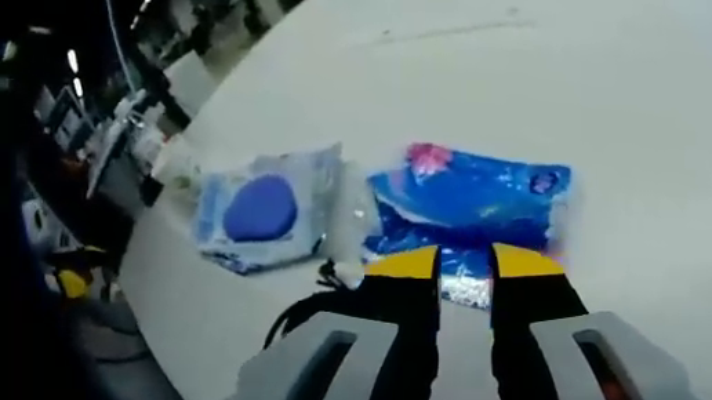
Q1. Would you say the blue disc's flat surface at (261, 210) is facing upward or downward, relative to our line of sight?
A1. up

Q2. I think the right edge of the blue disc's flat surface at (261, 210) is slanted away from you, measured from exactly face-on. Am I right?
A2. no

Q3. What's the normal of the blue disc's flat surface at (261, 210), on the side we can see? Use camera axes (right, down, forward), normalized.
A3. [-0.49, -0.44, -0.75]

